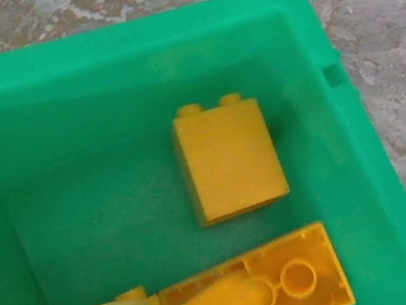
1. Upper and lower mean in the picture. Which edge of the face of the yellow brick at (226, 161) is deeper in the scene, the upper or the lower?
the upper edge
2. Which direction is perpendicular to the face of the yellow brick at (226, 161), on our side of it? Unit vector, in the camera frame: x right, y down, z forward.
(0.09, -0.22, -0.97)
